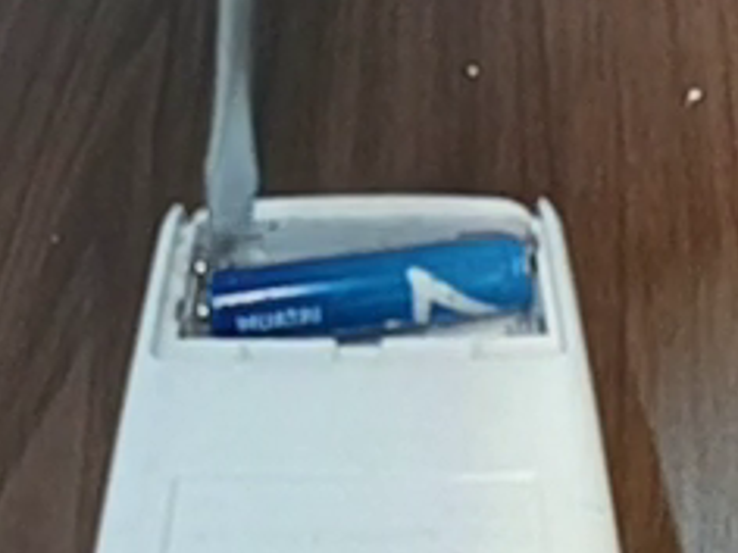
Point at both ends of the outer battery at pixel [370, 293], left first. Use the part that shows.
[207, 309] and [533, 275]

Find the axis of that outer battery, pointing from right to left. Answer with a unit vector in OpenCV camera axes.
[-0.99, 0.10, -0.09]

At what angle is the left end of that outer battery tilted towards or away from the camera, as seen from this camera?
5 deg towards the camera

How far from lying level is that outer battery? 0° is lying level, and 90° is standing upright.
24 deg

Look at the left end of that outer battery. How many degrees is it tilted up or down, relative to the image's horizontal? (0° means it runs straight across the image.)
6 deg down

